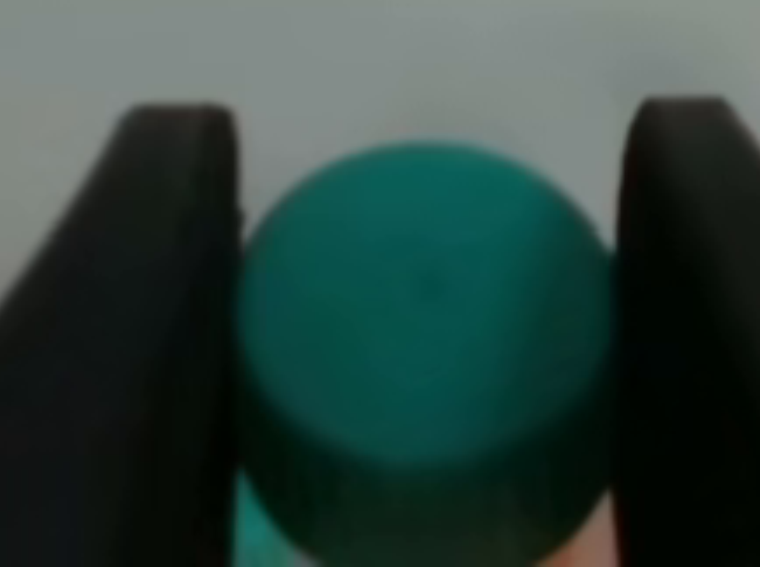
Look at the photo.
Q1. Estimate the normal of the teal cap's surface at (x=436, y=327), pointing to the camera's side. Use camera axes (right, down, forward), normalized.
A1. [0.07, -0.55, -0.83]

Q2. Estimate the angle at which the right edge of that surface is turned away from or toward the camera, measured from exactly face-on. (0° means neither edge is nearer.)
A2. Away by 6°.

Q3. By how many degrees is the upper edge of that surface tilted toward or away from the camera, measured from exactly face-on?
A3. Away by 33°.

